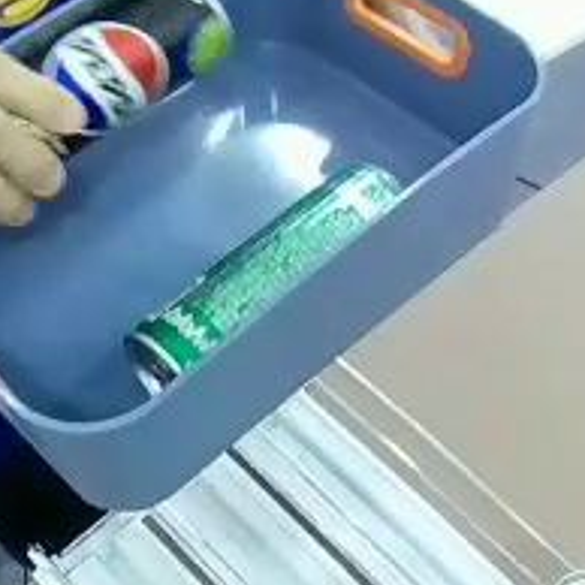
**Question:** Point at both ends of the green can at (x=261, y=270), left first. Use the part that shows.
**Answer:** (x=134, y=371) and (x=390, y=171)

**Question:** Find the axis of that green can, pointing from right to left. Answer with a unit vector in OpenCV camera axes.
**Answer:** x=-0.72, y=0.58, z=-0.38

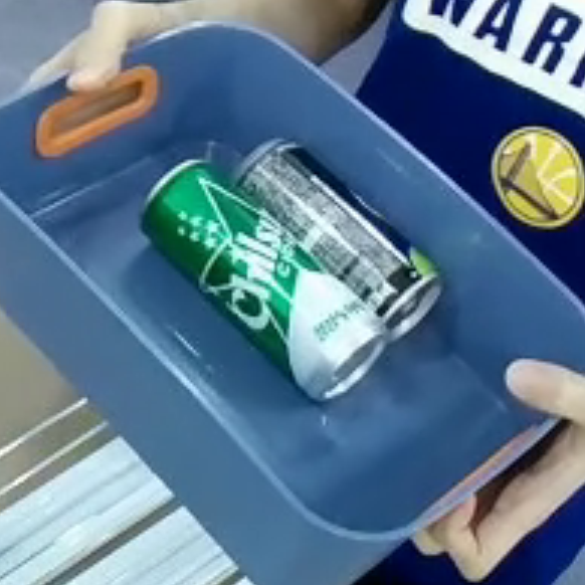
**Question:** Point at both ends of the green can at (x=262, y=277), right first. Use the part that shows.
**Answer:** (x=363, y=375) and (x=157, y=183)

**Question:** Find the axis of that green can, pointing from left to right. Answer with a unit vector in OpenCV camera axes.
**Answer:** x=0.68, y=0.65, z=-0.33

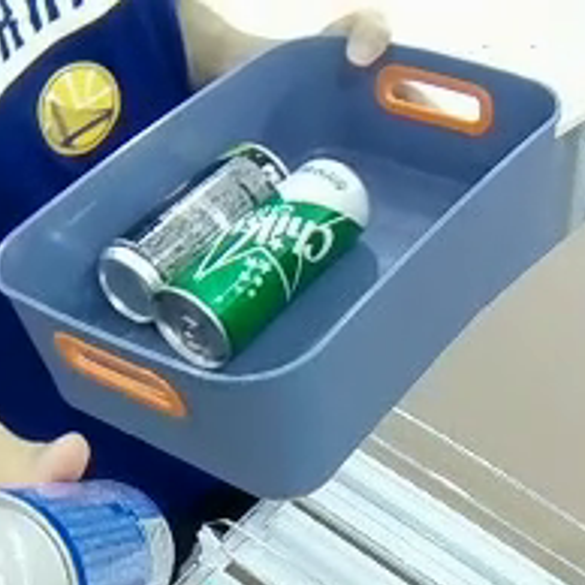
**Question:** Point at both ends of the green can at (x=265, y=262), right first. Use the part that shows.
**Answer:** (x=358, y=177) and (x=175, y=350)

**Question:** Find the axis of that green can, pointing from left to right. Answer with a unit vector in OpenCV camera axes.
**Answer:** x=0.61, y=-0.61, z=0.50

